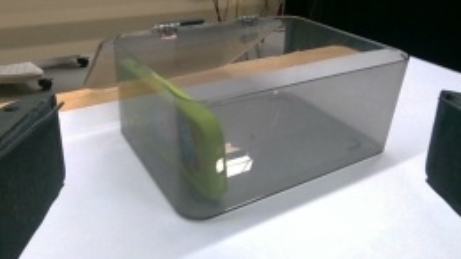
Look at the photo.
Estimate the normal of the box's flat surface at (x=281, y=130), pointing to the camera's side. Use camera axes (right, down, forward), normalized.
(0.52, 0.47, -0.72)
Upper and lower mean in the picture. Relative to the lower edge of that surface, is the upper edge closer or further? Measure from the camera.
closer
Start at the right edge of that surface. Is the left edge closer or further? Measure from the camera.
closer
